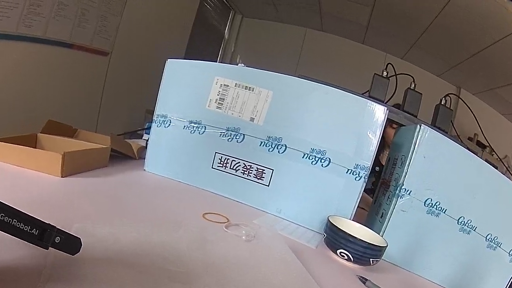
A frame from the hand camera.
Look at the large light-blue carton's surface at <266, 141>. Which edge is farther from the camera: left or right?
Left.
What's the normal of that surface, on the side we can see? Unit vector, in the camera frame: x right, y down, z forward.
[-0.29, -0.02, -0.96]
